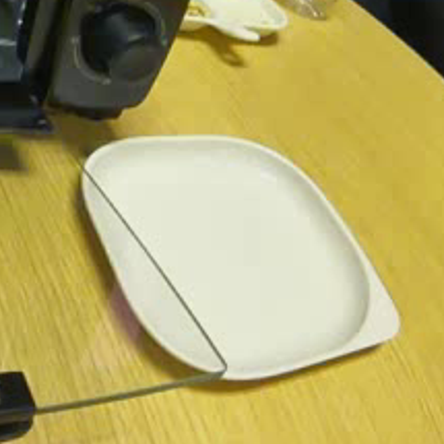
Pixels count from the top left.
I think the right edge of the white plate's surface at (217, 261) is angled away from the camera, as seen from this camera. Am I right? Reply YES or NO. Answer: YES
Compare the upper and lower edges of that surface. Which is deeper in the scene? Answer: Upper.
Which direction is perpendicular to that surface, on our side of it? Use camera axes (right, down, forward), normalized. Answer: x=0.44, y=-0.61, z=-0.66
